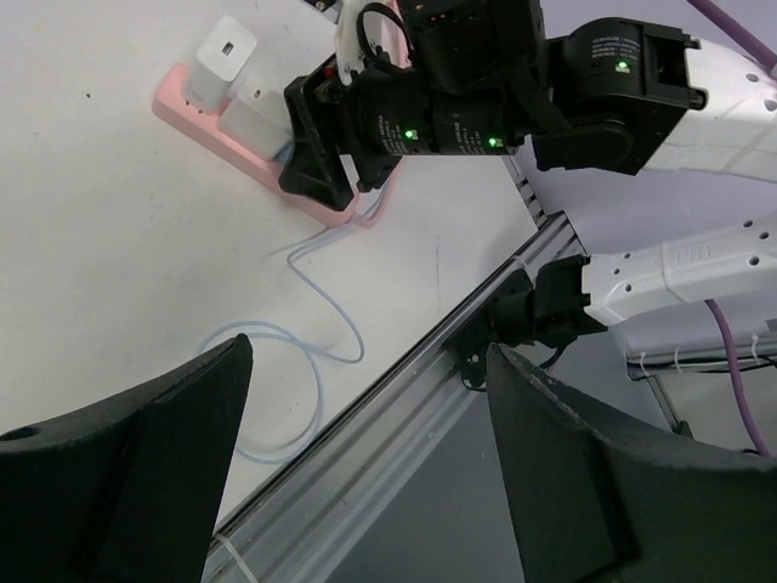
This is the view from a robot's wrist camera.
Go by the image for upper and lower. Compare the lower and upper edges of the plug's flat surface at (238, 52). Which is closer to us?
Lower.

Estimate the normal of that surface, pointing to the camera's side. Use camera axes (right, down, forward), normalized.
(0.57, -0.23, -0.79)

